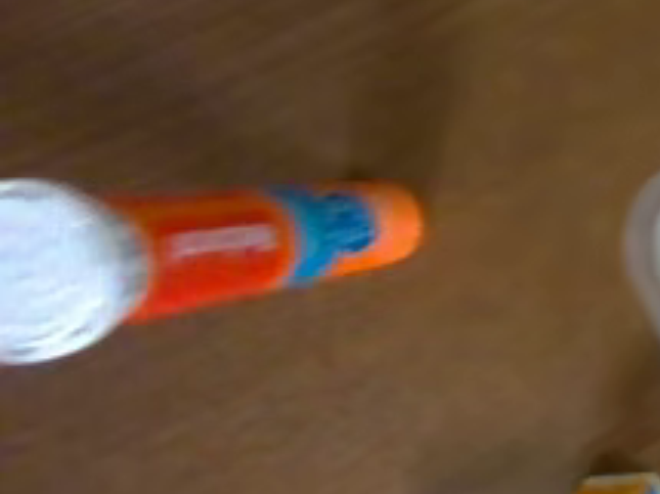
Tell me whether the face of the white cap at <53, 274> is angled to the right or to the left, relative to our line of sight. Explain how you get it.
Normal (right, down, forward): x=-0.45, y=0.11, z=-0.89
Result: Left.
